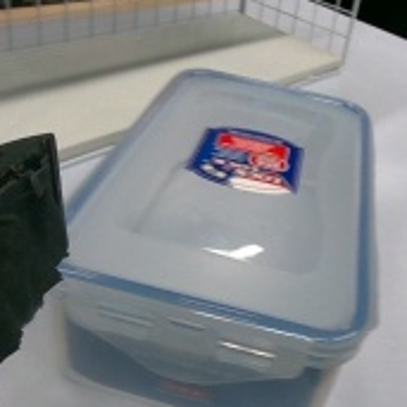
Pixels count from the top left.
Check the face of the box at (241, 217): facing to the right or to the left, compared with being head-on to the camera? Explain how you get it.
Normal (right, down, forward): (0.10, -0.77, -0.63)
Result: Right
